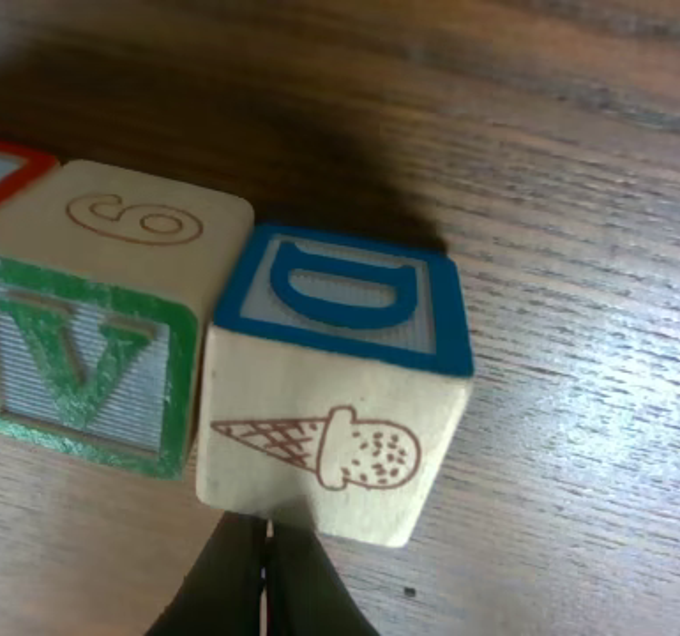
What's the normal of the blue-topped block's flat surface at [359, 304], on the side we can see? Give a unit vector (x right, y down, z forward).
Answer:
[0.21, -0.81, -0.55]
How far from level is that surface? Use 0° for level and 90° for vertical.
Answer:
89°
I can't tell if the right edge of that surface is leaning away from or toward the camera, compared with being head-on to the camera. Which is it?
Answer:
Away
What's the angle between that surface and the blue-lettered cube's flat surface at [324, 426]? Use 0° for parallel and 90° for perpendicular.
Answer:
87°
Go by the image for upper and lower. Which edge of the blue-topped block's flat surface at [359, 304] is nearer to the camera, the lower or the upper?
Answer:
Lower
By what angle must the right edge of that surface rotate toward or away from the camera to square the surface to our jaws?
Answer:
Turn it toward the camera by 8°
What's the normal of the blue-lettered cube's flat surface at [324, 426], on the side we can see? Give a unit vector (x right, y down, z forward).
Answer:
[-0.05, 0.51, -0.86]
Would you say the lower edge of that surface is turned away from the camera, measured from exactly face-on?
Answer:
Yep
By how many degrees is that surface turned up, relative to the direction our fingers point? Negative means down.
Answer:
-6
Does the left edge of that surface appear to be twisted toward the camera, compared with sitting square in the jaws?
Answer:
Nope
